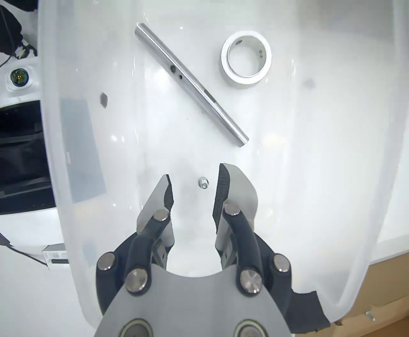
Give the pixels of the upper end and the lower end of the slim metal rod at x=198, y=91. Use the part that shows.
x=135, y=26 and x=245, y=143

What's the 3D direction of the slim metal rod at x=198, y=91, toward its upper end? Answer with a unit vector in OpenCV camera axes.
(-0.70, -0.68, -0.23)

